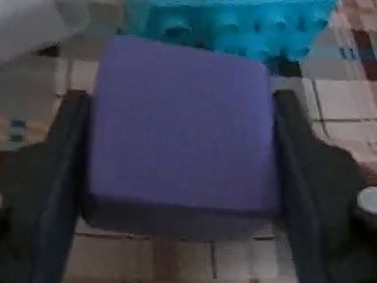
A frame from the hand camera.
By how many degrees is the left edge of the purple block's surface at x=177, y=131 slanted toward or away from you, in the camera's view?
14 degrees toward.
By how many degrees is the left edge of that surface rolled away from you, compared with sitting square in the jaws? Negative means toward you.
-11
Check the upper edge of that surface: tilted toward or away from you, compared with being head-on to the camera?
Away.
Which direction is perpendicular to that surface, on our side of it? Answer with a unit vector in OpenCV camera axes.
(0.23, -0.42, -0.88)
